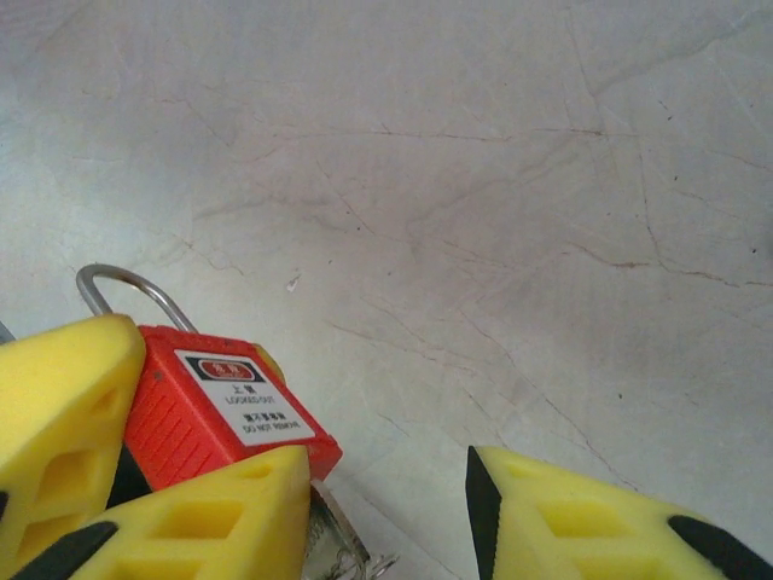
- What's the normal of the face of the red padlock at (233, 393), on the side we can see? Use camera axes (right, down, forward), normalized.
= [0.61, -0.78, -0.12]
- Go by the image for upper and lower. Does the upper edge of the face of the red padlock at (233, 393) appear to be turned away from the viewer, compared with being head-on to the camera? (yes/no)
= yes
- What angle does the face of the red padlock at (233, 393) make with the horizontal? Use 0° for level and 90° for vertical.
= 84 degrees
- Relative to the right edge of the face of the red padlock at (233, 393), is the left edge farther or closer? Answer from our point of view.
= closer
